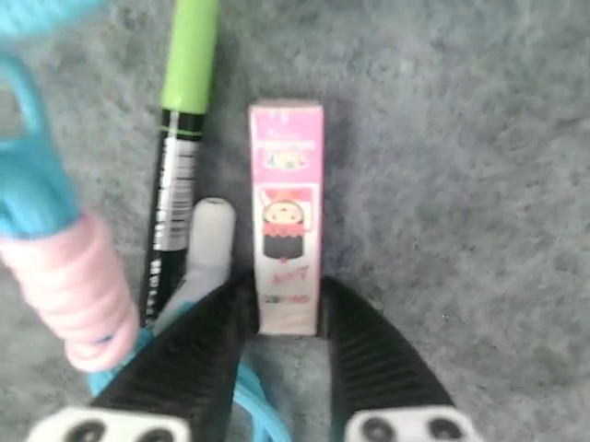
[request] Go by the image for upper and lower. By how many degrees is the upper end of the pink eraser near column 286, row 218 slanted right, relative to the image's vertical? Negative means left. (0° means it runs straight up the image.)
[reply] 0
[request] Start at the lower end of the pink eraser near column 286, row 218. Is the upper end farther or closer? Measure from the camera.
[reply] Closer.
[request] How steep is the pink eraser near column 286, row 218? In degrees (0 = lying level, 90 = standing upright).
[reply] 6 degrees.
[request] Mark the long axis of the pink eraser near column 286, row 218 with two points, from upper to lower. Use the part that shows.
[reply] column 286, row 101 and column 286, row 334
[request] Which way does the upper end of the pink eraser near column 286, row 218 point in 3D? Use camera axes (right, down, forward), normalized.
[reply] (0.01, -0.91, -0.42)
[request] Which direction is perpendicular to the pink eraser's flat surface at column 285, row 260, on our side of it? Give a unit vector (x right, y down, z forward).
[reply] (-0.04, 0.45, -0.89)
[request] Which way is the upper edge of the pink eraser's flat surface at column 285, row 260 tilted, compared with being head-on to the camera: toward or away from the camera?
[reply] Toward.
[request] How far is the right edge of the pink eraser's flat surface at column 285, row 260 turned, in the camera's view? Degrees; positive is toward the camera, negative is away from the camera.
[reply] 4
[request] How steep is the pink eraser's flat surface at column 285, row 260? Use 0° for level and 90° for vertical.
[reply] 9 degrees.
